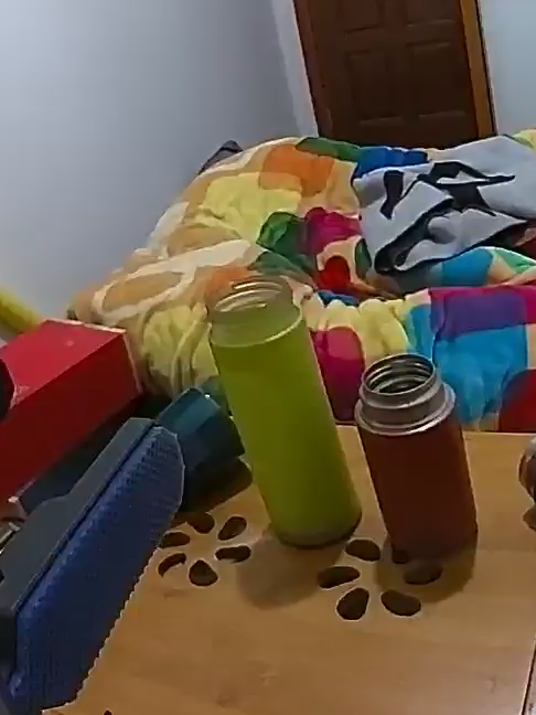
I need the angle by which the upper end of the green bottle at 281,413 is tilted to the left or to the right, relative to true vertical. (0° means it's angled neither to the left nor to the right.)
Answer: 1° left.
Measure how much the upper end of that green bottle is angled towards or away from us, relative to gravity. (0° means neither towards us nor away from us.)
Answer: 3° away.
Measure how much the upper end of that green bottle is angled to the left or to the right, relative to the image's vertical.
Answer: 19° left.
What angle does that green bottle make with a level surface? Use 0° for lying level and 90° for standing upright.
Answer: 87°.
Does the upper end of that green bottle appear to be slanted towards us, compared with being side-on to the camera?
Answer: Yes.
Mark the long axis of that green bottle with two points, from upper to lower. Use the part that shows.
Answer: 240,281 and 328,543
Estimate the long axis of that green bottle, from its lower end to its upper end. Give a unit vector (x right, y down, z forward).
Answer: x=-0.26, y=-0.87, z=-0.41
